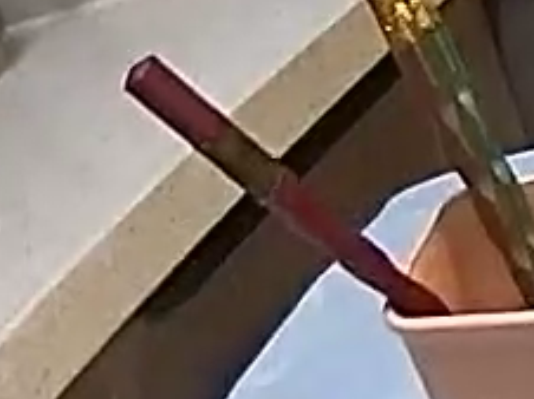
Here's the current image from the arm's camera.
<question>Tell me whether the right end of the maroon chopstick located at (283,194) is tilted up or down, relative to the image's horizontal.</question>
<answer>down</answer>
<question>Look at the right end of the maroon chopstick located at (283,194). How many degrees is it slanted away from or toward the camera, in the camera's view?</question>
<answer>22 deg away from the camera</answer>
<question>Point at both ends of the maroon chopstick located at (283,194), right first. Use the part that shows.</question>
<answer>(438,320) and (131,67)</answer>
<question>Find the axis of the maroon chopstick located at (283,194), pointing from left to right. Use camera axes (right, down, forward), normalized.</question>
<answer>(0.73, 0.58, 0.36)</answer>
